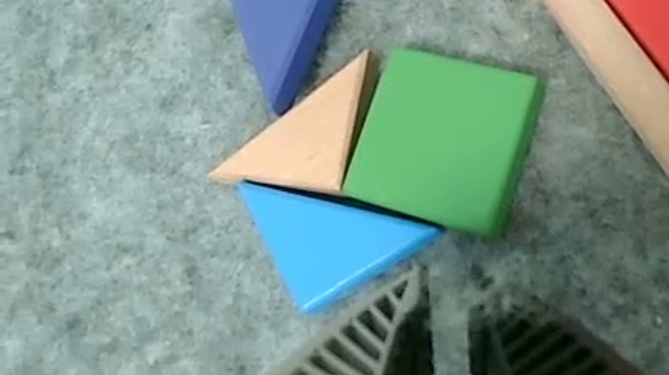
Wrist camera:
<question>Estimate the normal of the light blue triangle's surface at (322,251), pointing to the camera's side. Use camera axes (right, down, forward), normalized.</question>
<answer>x=-0.44, y=-0.26, z=-0.86</answer>
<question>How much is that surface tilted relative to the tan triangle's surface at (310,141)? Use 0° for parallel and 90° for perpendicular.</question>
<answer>6 degrees</answer>
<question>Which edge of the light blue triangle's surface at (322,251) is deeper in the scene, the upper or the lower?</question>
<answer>upper</answer>
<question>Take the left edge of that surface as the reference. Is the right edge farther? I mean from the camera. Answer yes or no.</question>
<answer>no</answer>
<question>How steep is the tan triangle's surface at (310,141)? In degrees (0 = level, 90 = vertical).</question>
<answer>8 degrees</answer>
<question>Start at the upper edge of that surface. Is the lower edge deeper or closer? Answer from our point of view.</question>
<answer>closer</answer>
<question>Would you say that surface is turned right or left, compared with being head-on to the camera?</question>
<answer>left</answer>
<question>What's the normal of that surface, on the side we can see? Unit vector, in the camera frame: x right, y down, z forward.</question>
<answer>x=-0.50, y=-0.32, z=-0.81</answer>
